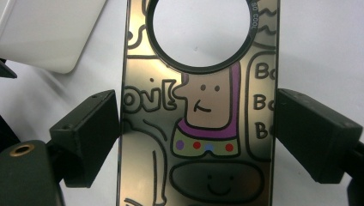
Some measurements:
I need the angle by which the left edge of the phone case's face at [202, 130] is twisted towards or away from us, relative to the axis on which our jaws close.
5 degrees away
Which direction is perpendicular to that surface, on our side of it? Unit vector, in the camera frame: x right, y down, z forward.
[-0.08, -0.05, -1.00]
